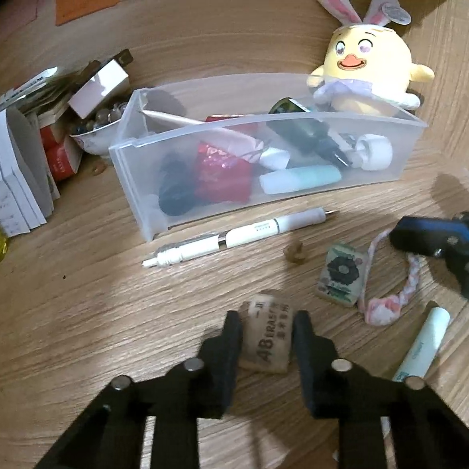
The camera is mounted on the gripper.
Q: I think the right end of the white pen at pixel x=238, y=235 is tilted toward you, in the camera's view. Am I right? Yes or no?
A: no
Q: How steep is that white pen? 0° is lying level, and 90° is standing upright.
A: 1 degree
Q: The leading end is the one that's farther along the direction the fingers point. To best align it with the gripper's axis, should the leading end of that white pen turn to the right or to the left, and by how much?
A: turn it to the left by 72 degrees
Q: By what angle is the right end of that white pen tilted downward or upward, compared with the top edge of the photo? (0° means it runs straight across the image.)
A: upward by 15 degrees
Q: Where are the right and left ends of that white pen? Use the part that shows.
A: x=336, y=211 and x=142, y=263
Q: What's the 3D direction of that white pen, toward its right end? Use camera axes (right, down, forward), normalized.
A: (0.96, -0.26, 0.14)
